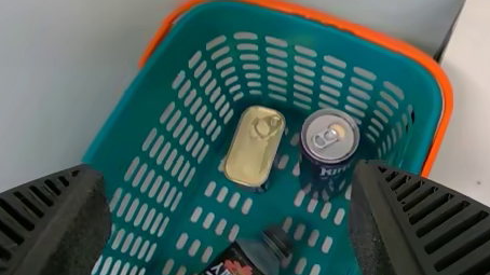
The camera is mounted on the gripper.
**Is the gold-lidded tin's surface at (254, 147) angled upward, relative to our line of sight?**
Yes.

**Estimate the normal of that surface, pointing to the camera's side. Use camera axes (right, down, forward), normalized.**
[-0.12, -0.38, -0.92]

